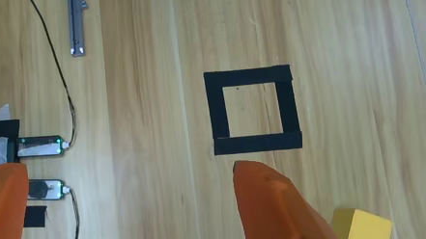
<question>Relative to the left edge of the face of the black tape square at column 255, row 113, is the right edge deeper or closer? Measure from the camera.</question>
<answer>Deeper</answer>
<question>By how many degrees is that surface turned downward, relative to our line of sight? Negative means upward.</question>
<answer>-15</answer>
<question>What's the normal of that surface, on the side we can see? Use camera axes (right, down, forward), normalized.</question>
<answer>[0.19, -0.24, -0.95]</answer>
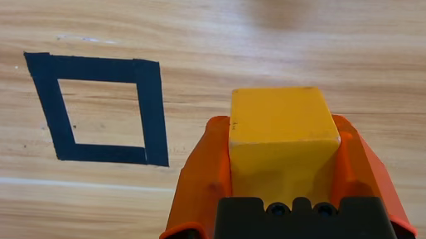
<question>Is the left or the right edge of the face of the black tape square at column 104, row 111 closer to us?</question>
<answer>The right edge</answer>
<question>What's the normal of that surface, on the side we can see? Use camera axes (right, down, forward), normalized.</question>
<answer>[-0.16, 0.53, -0.83]</answer>
